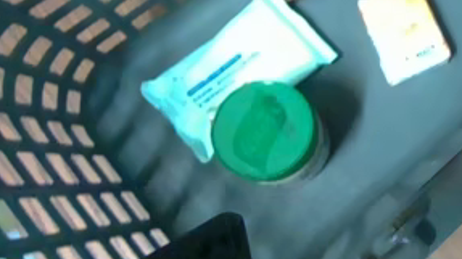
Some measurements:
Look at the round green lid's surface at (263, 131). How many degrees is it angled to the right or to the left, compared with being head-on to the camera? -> To the left by 15 degrees
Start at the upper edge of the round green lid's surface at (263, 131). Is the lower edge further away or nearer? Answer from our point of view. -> Nearer
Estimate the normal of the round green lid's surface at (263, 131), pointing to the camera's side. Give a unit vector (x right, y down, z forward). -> (-0.30, -0.18, -0.94)
